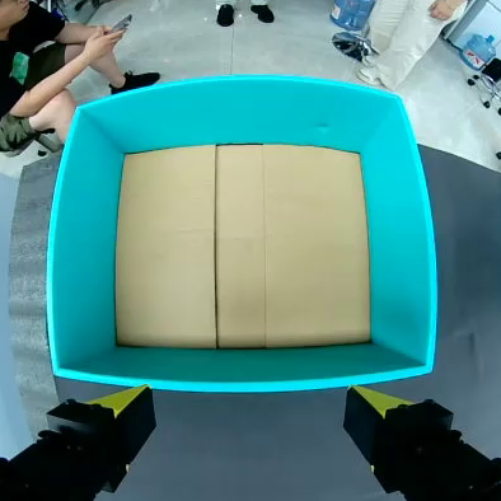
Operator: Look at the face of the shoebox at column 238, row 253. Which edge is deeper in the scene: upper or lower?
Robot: The upper edge
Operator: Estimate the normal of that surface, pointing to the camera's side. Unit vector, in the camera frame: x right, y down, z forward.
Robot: (0.01, -0.15, -0.99)
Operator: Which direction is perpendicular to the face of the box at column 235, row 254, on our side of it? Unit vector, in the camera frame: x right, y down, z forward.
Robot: (0.01, -0.15, -0.99)
